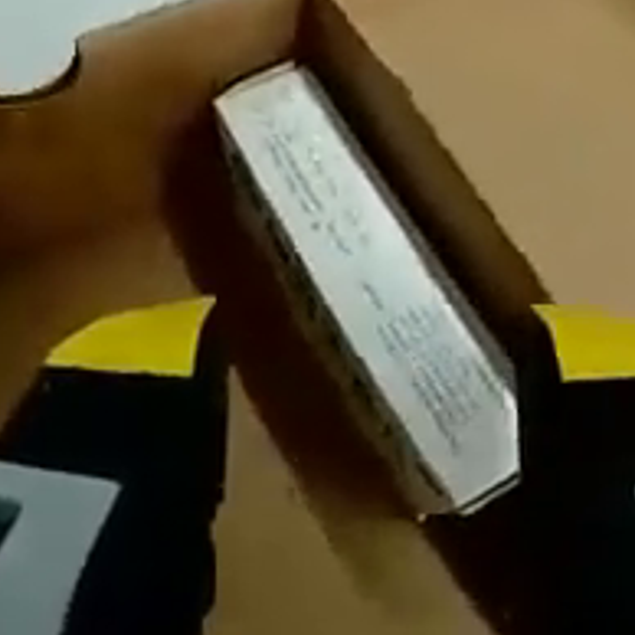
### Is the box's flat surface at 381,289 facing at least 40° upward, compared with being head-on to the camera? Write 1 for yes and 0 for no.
0

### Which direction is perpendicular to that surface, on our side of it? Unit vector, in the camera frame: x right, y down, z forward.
x=-0.02, y=-0.29, z=-0.96

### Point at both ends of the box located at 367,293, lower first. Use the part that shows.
494,498 and 248,81

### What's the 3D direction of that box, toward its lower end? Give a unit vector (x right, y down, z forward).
x=0.45, y=0.86, z=-0.25

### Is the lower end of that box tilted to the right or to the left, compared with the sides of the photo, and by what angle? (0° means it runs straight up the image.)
31° right

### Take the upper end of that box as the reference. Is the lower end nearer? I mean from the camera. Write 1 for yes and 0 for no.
1

